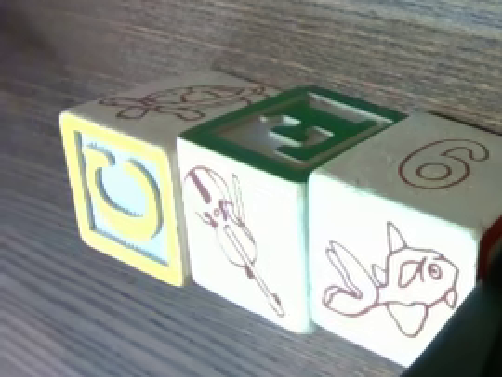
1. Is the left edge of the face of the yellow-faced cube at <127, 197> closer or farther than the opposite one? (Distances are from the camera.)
Farther.
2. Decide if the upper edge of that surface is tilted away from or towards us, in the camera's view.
Towards.
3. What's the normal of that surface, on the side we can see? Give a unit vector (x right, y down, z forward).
[-0.73, 0.41, -0.55]
